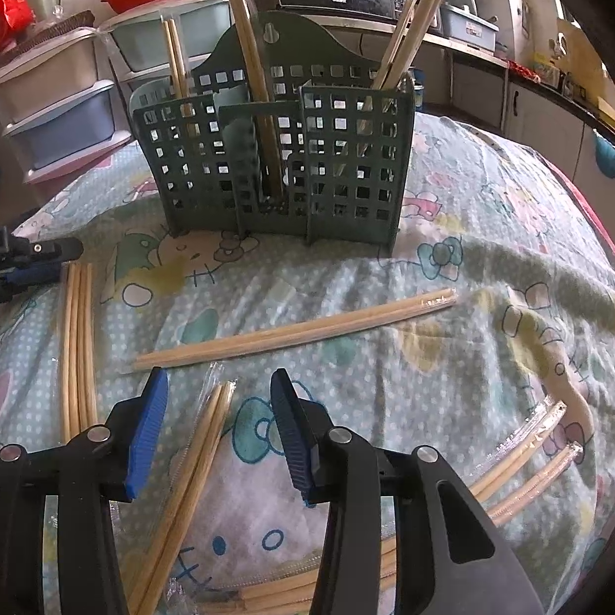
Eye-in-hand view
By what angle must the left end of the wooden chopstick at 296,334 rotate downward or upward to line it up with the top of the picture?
Turn it 12 deg upward
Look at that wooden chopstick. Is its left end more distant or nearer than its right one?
Nearer
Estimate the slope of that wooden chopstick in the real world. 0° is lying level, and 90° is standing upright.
0 deg
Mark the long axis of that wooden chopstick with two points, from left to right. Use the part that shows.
131,363 and 456,295
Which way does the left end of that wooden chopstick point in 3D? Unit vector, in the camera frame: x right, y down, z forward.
[-0.96, 0.19, -0.20]
